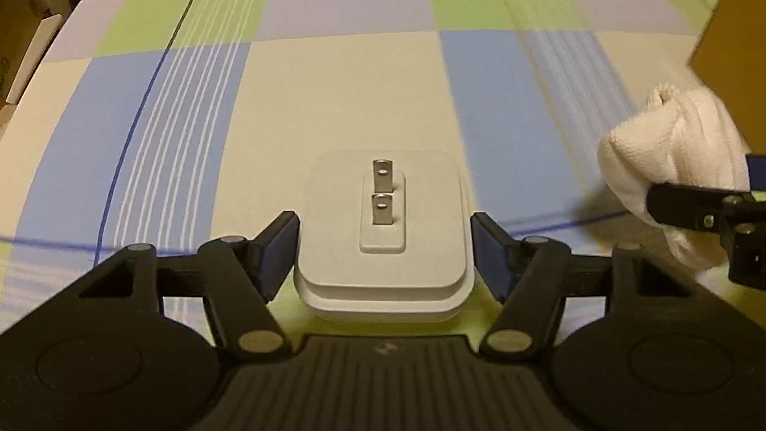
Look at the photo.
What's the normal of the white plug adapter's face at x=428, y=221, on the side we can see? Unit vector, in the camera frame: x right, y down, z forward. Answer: [0.00, -0.51, -0.86]
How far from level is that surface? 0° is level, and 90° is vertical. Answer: 3°
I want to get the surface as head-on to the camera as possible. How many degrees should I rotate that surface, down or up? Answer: Turn it down by 30°
